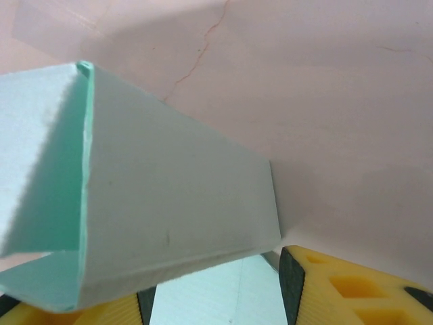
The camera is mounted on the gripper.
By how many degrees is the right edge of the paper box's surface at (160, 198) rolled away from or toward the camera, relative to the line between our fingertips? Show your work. Normal (right, down, forward): (0.85, -0.20, -0.48)
Line between the fingertips: (1.00, 0.01, 0.00)
Result: 58 deg away.
